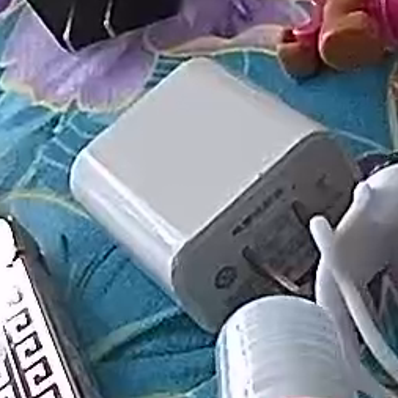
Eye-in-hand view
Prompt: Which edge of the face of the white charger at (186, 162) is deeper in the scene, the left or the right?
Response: The left edge.

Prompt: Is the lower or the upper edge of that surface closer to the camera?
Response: The lower edge.

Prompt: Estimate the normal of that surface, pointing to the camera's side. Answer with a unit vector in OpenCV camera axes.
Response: [-0.44, -0.60, -0.67]

